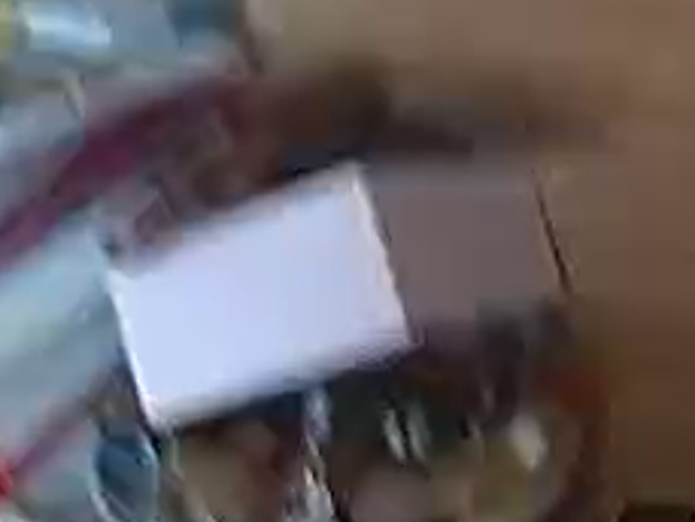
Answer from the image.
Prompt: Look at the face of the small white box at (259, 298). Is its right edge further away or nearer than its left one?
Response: Nearer.

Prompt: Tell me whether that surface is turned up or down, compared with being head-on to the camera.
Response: Down.

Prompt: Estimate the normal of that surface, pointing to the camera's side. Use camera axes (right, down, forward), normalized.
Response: (-0.49, 0.25, -0.84)

